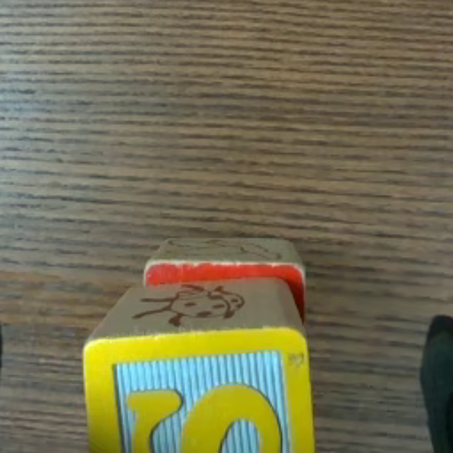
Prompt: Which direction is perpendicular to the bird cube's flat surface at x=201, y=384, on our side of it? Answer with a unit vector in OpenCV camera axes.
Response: [-0.04, 0.12, -0.99]

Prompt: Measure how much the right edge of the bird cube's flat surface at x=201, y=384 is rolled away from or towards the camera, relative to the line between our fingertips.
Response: towards the camera by 3 deg

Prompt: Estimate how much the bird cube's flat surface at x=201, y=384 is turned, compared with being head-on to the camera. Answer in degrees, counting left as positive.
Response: 5

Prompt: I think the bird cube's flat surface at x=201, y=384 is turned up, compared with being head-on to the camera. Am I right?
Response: no

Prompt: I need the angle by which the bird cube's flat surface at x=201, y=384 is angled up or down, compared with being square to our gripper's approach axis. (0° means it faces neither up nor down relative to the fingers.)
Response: up by 27 deg

